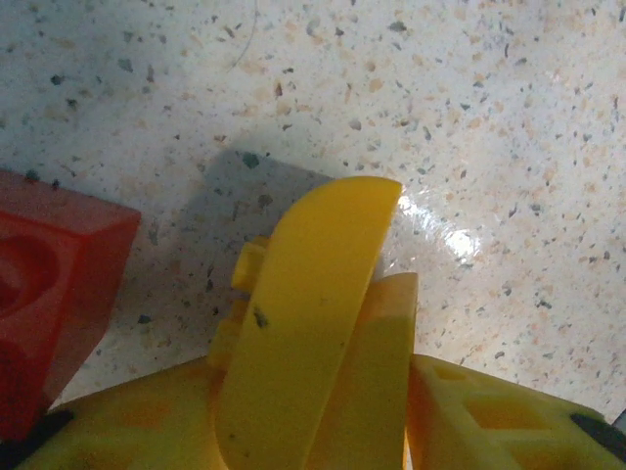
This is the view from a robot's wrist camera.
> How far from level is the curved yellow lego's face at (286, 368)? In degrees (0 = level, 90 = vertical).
19°.
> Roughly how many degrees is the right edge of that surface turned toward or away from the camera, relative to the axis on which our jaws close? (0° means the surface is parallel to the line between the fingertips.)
1° away.
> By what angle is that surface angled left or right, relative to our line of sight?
4° left.
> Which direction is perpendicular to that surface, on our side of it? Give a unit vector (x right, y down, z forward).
x=-0.01, y=-0.08, z=-1.00
